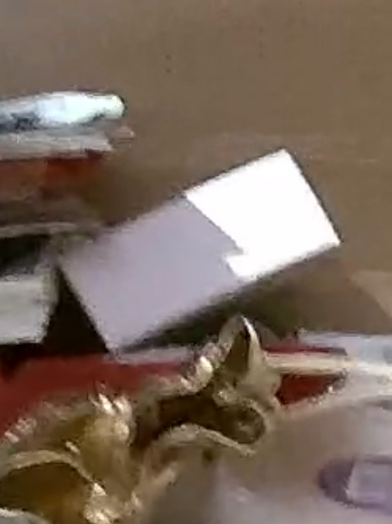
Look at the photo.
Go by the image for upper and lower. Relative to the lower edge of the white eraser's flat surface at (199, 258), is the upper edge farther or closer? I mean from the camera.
farther
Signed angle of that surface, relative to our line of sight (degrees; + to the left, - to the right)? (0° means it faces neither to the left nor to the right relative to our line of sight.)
-5
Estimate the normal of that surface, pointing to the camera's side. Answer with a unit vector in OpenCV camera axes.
(0.08, -0.15, -0.99)
